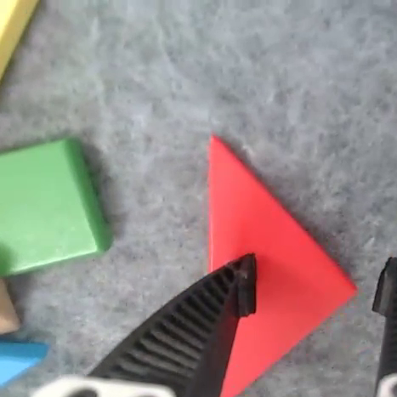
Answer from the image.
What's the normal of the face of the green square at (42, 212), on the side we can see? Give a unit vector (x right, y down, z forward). x=-0.13, y=0.22, z=-0.97
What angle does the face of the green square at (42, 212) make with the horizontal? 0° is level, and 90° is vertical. 2 degrees.
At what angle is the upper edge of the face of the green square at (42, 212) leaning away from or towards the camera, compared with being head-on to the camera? Towards the camera by 16 degrees.
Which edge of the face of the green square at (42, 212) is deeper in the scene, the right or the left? The left edge.
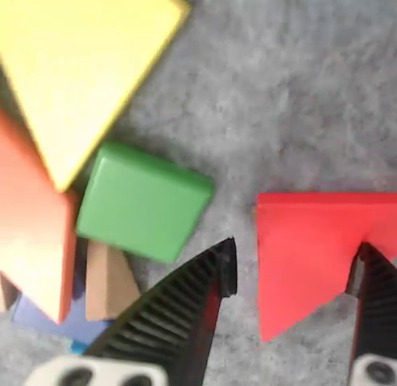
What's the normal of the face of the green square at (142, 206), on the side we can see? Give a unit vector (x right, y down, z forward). x=-0.11, y=0.54, z=-0.83
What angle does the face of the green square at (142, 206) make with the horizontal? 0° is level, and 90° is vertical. 5 degrees.
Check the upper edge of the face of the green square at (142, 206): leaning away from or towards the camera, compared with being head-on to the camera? Towards the camera.
